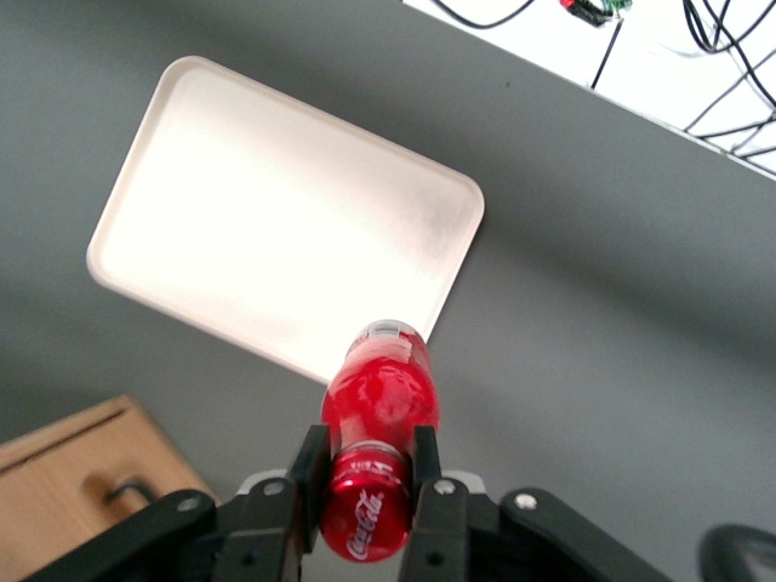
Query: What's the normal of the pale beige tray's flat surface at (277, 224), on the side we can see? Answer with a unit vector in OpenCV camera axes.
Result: (0.01, 0.03, -1.00)
